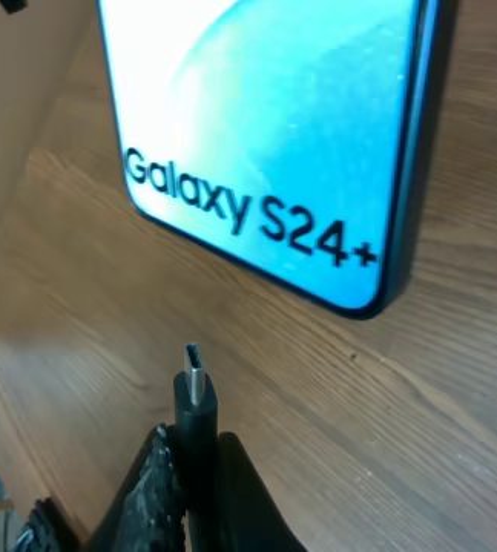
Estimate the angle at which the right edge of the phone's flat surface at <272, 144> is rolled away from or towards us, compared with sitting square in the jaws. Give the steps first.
Normal (right, down, forward): [-0.70, 0.40, -0.59]
Line between the fingertips: [1.00, 0.01, 0.07]
Result: towards us by 47 deg
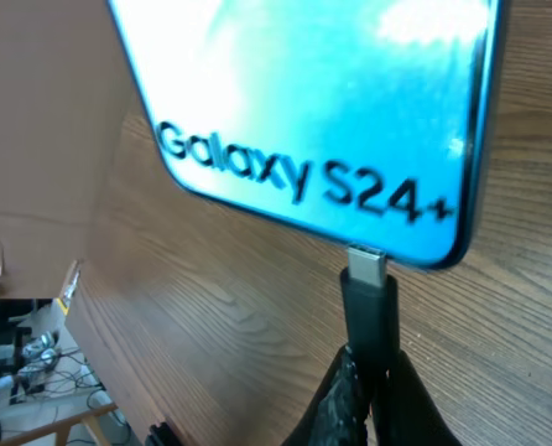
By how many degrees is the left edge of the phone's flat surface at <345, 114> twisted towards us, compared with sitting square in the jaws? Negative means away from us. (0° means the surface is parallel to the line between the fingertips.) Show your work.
Normal (right, down, forward): [-0.64, 0.41, -0.65]
Line between the fingertips: [0.96, 0.01, -0.26]
Result: -26
